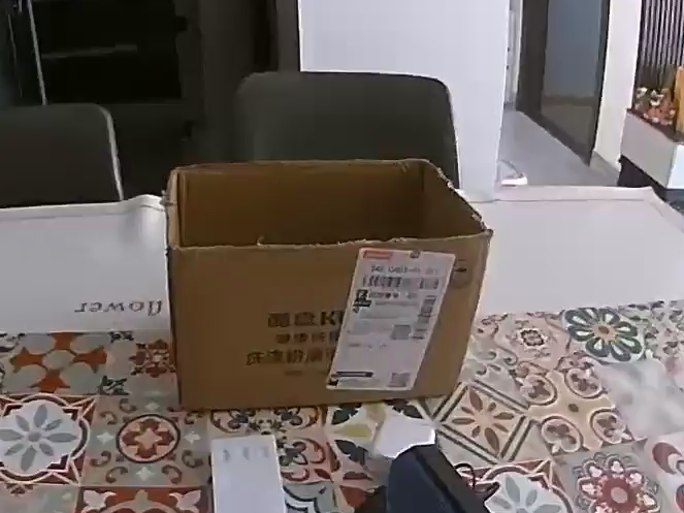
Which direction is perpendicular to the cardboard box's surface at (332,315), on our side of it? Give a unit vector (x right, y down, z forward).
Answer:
[0.19, 0.52, -0.84]
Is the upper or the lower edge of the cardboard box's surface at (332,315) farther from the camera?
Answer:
Lower.
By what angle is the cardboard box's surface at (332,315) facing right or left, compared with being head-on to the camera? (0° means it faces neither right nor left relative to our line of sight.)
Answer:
12° right.
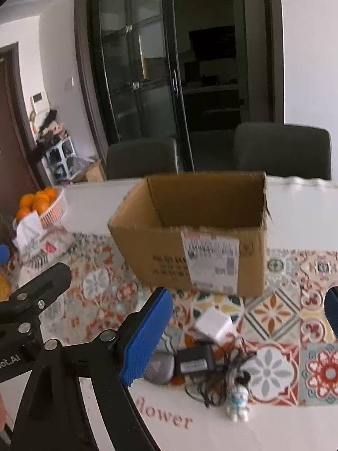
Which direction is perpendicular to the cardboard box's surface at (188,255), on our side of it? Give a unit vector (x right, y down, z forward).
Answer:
[-0.35, 0.65, -0.67]
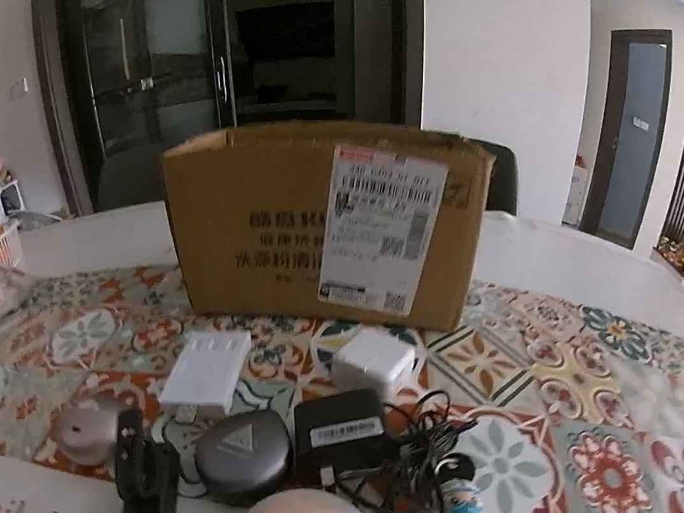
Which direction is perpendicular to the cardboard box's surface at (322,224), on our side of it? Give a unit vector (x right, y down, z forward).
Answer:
[-0.10, 0.44, -0.89]
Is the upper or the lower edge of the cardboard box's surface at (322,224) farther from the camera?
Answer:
Lower.
